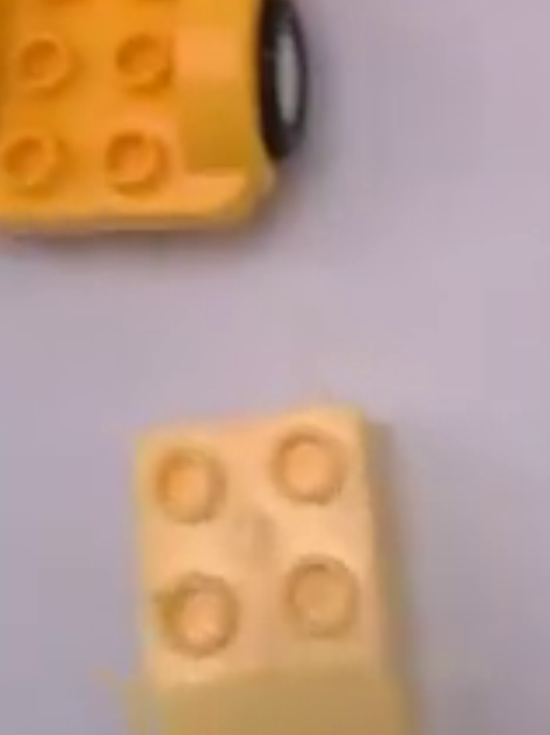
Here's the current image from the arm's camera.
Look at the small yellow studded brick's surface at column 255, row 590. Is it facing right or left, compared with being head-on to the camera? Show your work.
Normal (right, down, forward): (-0.13, -0.21, -0.97)
Result: Left

